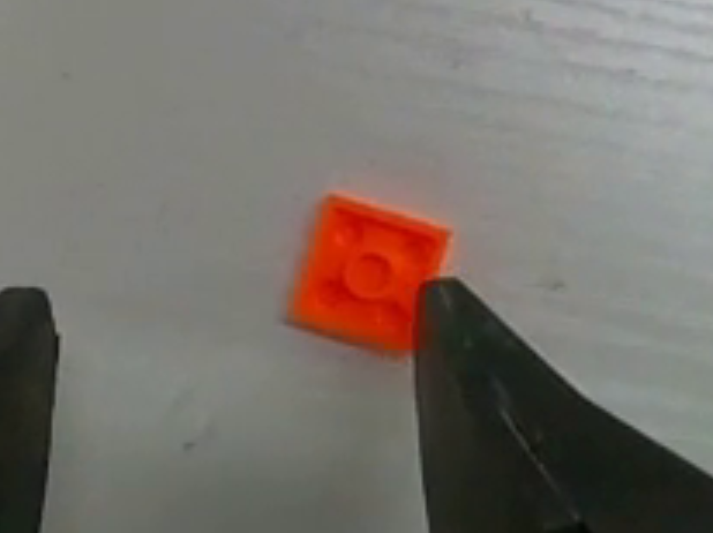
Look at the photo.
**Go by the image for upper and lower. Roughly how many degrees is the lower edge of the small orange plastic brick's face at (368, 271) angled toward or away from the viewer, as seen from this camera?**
4° toward the viewer

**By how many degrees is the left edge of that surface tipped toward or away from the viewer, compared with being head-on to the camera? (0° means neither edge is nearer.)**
1° away from the viewer

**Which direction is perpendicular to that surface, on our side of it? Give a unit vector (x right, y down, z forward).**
[-0.03, -0.07, -1.00]

